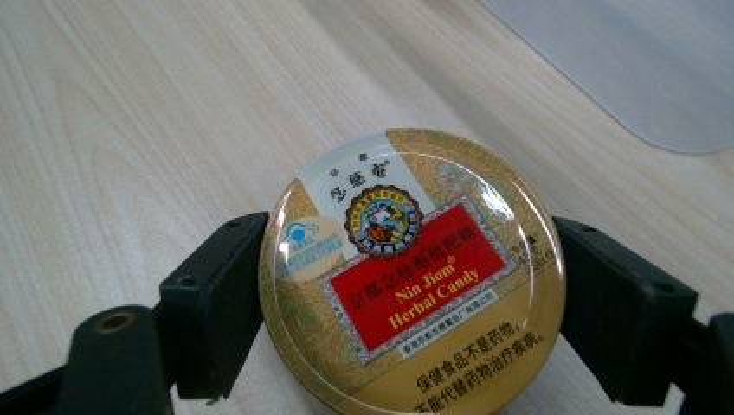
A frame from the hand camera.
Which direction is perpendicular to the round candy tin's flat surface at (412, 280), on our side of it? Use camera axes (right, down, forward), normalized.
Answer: [-0.04, -0.32, -0.95]
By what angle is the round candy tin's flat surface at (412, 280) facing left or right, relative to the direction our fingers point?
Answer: left by 4°
